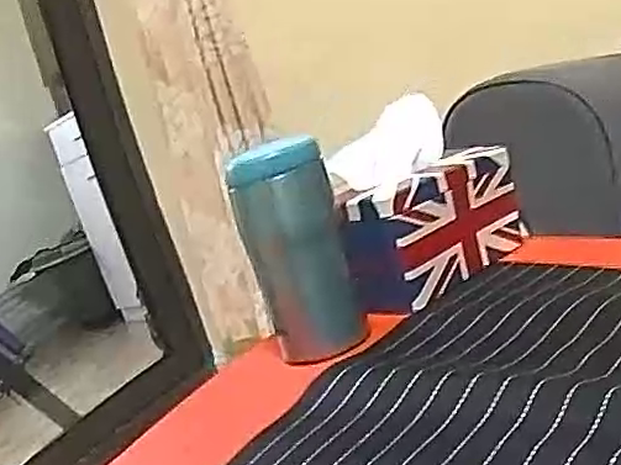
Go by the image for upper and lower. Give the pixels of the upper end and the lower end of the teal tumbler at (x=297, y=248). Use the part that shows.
(x=270, y=140) and (x=326, y=358)
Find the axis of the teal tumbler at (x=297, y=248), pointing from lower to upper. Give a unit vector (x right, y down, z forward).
x=-0.25, y=-0.94, z=-0.22
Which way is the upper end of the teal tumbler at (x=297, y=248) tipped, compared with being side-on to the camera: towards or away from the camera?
Towards.
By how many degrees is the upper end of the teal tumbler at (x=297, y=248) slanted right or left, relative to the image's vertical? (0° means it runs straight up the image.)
Left by 15 degrees.
